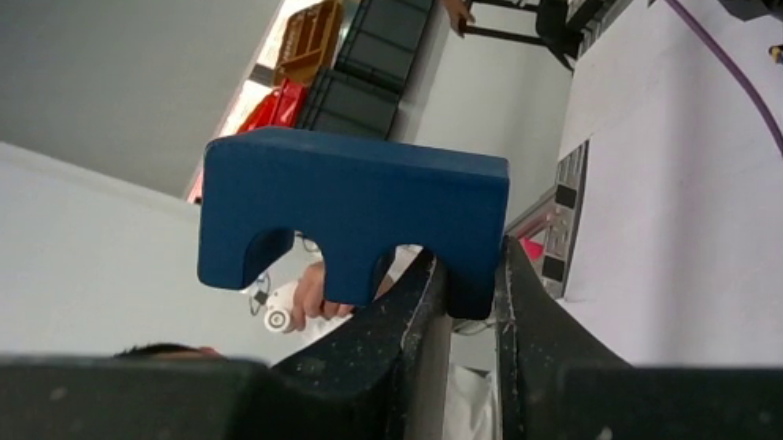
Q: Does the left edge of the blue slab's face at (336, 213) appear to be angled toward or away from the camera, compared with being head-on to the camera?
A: away
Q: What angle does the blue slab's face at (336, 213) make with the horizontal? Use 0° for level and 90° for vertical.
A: 81 deg
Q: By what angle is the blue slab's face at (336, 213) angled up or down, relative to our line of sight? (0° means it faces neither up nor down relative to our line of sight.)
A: 18 deg down
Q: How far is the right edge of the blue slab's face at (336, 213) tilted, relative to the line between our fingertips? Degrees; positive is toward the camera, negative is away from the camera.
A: -1
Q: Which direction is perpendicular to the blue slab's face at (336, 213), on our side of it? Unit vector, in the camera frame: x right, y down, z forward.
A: (-0.16, 0.30, -0.94)
